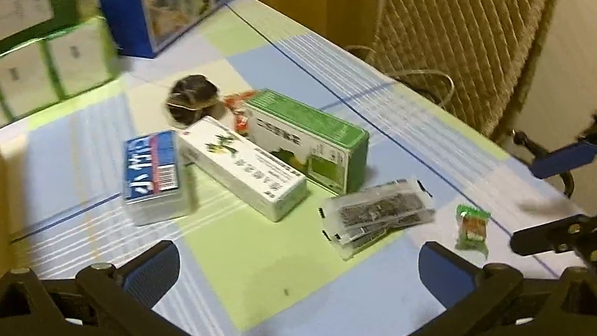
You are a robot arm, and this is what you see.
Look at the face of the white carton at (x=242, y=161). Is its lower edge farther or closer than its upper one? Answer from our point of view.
Closer.
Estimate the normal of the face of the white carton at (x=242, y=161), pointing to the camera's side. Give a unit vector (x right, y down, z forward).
[0.00, -0.71, -0.71]
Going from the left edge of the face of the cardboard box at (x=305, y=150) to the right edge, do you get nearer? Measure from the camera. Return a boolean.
True
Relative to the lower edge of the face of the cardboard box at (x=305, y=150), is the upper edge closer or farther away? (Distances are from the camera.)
Closer.
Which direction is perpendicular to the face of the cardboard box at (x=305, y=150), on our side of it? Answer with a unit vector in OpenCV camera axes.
[-0.62, 0.52, -0.58]
